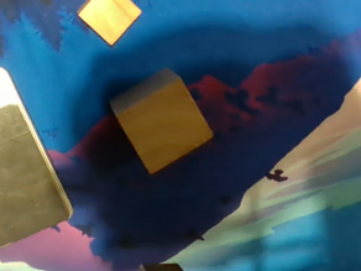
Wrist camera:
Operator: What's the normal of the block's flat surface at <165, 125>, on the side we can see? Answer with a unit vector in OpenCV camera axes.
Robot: (0.13, 0.30, -0.95)
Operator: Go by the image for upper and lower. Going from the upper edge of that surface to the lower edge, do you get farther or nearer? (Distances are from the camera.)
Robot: farther
